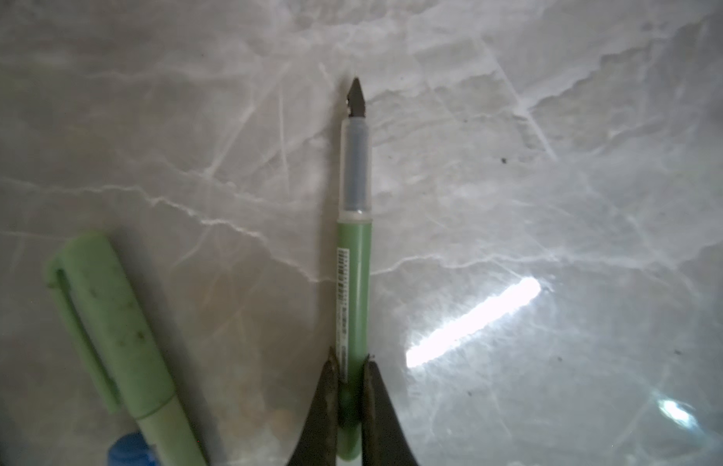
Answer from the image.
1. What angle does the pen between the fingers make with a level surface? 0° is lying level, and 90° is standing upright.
4 degrees
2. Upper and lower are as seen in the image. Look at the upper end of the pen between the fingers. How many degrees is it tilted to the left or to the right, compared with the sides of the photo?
right by 1 degree
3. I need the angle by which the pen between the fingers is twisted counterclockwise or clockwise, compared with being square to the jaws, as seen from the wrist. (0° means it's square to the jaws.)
CW by 2 degrees
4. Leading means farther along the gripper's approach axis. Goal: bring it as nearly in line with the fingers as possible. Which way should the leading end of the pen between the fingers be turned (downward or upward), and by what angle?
turn it down by 64 degrees
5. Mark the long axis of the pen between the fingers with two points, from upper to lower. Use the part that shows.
(356, 77) and (348, 460)
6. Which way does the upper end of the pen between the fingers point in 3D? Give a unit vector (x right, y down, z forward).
[0.02, -1.00, -0.02]
